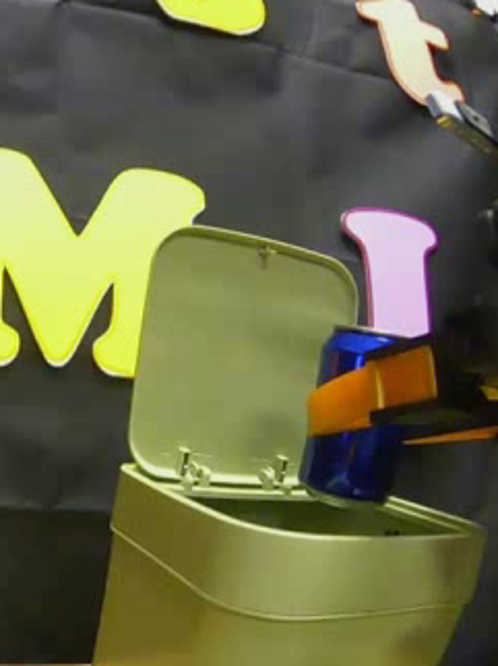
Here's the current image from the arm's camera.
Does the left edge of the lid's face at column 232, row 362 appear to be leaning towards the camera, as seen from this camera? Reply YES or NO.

YES

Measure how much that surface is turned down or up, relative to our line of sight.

3 deg down.

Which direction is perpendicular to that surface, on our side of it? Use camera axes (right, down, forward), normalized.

(0.52, 0.00, -0.85)

